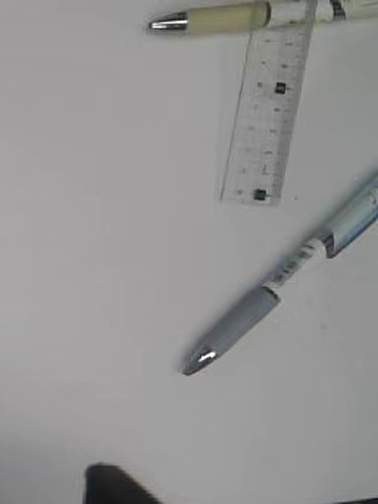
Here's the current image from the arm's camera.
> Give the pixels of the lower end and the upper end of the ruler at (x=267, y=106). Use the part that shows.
(x=249, y=204) and (x=287, y=0)
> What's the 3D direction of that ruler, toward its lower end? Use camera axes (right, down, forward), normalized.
[-0.15, 0.98, -0.12]
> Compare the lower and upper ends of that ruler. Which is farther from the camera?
The upper end.
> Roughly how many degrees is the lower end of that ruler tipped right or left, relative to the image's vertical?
Left by 10°.
